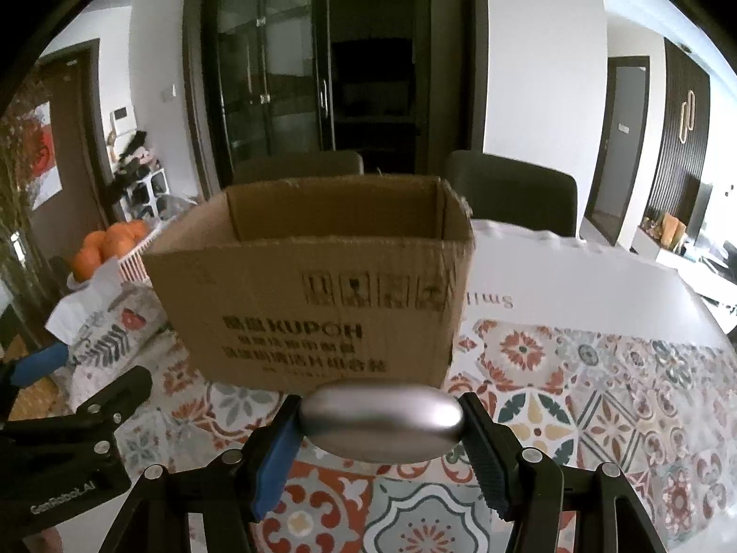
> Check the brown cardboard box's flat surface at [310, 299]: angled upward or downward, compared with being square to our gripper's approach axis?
downward
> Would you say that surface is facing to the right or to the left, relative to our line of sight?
to the left
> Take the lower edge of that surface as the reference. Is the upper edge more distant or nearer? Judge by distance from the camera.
nearer
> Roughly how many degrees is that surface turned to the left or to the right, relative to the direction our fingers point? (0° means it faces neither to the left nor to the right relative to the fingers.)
6° to the left
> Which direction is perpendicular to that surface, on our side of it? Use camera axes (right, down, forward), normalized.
x=-0.12, y=0.56, z=-0.82
